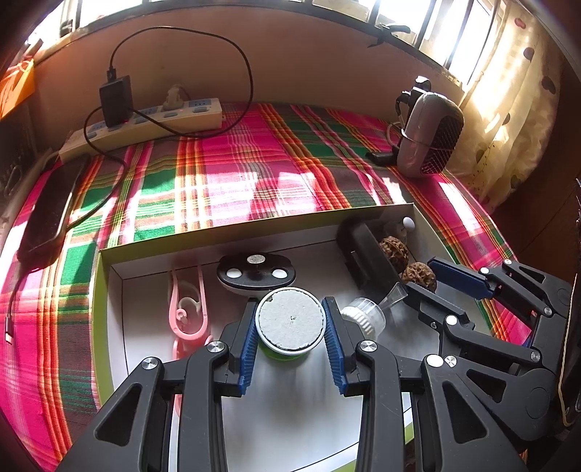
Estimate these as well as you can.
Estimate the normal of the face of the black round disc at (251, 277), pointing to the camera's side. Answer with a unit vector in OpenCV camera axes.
(0.15, -0.82, -0.55)
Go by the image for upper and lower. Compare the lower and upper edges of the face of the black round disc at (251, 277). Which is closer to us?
The lower edge
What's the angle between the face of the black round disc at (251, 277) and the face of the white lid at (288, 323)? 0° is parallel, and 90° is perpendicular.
17°
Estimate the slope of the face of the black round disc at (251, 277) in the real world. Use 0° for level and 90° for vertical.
17°
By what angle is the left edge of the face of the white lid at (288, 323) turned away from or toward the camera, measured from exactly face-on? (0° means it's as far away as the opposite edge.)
Toward the camera by 8°
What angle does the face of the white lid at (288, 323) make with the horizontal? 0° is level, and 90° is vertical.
3°
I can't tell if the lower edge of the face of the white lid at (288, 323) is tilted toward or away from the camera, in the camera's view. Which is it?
Toward the camera
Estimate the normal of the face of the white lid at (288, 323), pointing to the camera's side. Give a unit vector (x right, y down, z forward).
(0.14, -0.61, -0.78)
